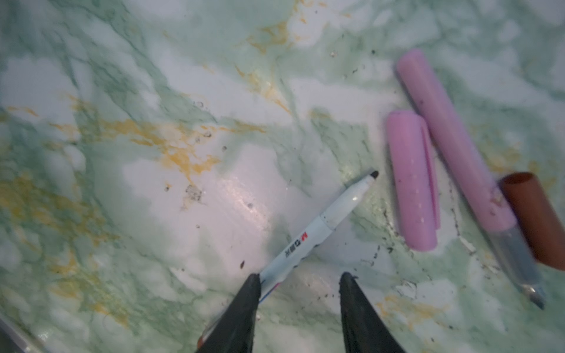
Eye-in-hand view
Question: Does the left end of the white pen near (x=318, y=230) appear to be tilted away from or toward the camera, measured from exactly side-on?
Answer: Away.

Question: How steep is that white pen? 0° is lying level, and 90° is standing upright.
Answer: 2°.

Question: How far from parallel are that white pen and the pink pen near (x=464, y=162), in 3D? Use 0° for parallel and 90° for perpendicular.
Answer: 77°.

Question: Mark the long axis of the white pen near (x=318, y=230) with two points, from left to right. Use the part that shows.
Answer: (x=254, y=294) and (x=377, y=172)

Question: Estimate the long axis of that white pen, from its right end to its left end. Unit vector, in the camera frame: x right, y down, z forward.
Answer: x=-0.68, y=0.70, z=0.22

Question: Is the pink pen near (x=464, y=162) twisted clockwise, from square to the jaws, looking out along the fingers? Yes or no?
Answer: No.

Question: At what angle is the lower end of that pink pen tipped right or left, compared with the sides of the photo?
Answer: 28° right.

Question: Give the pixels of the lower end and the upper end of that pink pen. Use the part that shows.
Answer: (x=543, y=308) and (x=406, y=53)

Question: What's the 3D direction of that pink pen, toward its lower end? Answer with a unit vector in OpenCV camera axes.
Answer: x=0.54, y=0.84, z=0.04

